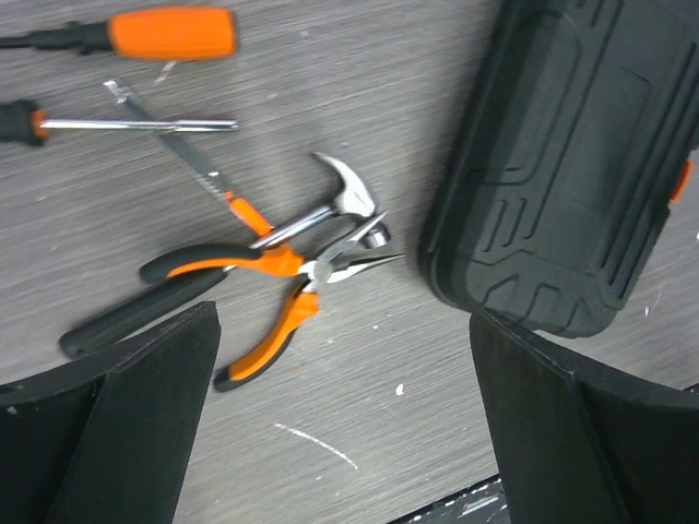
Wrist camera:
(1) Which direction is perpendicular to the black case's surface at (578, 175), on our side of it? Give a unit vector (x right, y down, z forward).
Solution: x=0.25, y=0.22, z=-0.94
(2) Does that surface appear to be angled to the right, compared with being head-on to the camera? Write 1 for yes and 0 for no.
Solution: 1
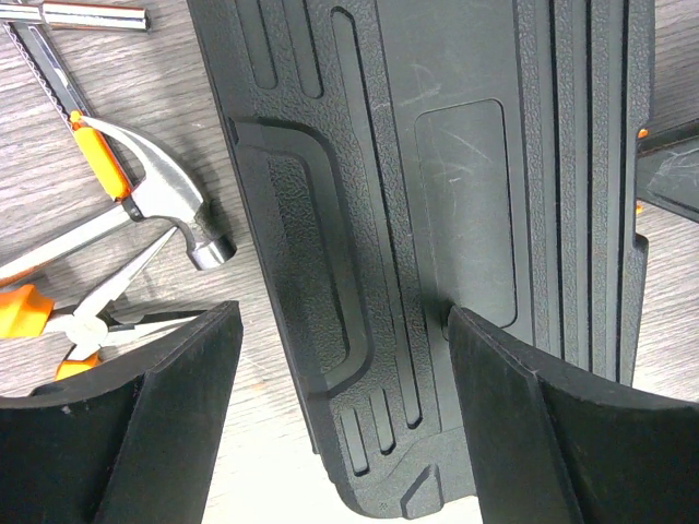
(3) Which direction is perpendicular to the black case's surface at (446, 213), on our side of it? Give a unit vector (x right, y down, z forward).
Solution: x=0.17, y=0.29, z=-0.94
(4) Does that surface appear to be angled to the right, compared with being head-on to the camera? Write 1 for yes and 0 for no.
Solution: 1
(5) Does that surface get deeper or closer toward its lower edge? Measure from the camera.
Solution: Deeper
